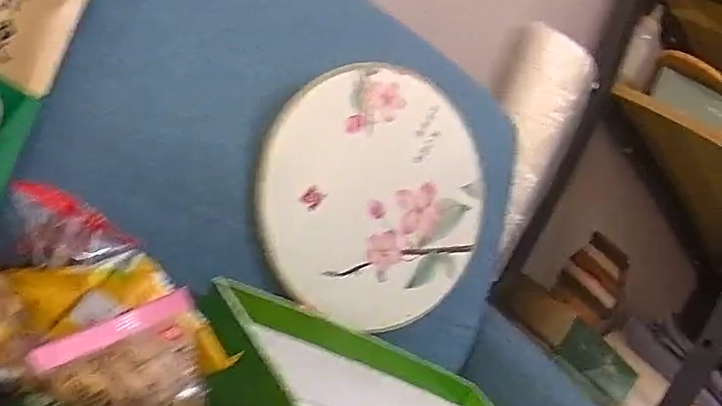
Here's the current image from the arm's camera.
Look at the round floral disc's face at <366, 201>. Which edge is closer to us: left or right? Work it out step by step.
Normal (right, down, forward): [0.52, 0.17, -0.83]
Result: left
